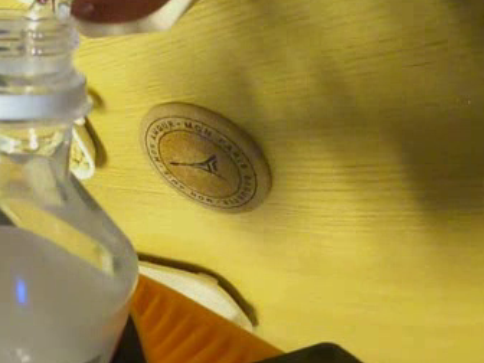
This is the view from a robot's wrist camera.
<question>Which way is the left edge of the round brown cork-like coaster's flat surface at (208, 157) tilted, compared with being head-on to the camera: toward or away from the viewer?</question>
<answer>Away from the viewer</answer>
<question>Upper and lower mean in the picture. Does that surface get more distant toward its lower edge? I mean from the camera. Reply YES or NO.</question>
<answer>YES</answer>
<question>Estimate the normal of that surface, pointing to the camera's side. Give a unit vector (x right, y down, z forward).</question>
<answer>(-0.51, 0.65, -0.56)</answer>
